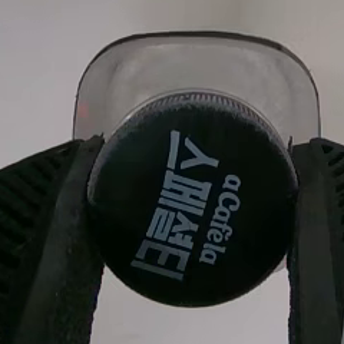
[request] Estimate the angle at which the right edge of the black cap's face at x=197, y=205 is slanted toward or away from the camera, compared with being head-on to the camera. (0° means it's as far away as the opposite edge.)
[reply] toward the camera by 4 degrees
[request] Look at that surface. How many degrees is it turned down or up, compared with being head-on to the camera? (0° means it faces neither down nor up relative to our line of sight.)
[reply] down by 21 degrees
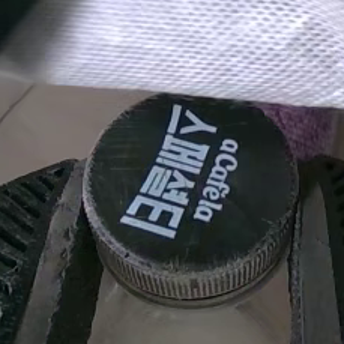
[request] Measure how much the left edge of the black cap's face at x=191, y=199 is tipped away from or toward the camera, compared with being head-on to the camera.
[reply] away from the camera by 2 degrees
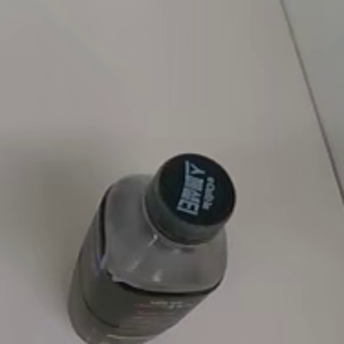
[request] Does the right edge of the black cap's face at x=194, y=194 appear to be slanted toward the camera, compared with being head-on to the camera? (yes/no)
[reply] no
